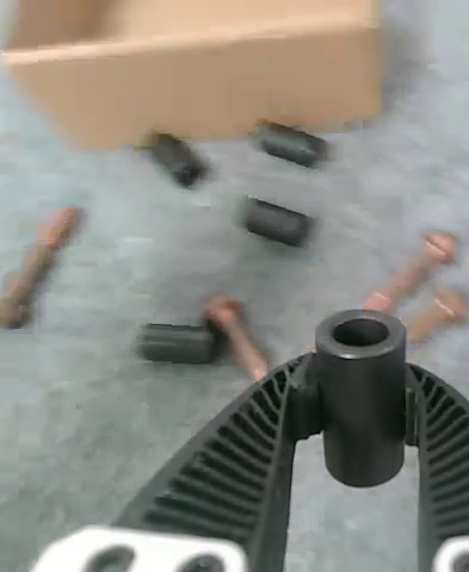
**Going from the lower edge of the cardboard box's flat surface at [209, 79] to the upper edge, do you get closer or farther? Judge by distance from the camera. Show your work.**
Normal (right, down, forward): [-0.03, 0.90, -0.44]
Result: closer

